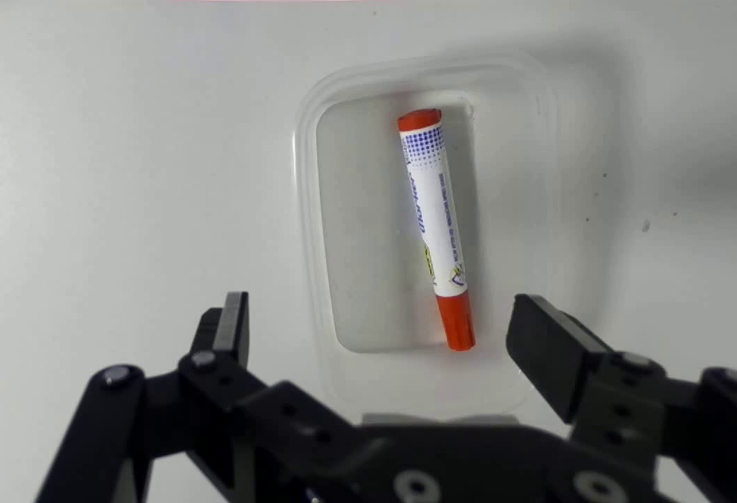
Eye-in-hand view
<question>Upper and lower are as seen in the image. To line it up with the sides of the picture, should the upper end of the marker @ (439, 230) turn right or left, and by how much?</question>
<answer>turn it right by 11 degrees</answer>
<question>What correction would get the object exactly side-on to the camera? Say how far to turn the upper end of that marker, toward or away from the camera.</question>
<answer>turn it away from the camera by 23 degrees</answer>
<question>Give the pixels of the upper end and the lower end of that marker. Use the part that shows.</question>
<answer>(416, 110) and (462, 351)</answer>
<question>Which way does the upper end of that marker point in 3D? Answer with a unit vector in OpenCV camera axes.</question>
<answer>x=-0.22, y=-0.90, z=-0.38</answer>
